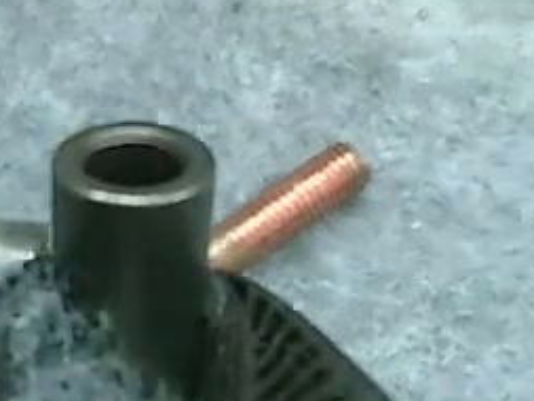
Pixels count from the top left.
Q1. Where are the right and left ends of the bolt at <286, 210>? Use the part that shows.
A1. <361, 155> and <212, 265>

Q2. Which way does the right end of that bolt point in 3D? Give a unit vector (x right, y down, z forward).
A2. (0.78, -0.58, 0.23)

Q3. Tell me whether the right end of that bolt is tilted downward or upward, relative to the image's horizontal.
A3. up

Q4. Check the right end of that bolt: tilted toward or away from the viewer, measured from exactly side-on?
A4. away

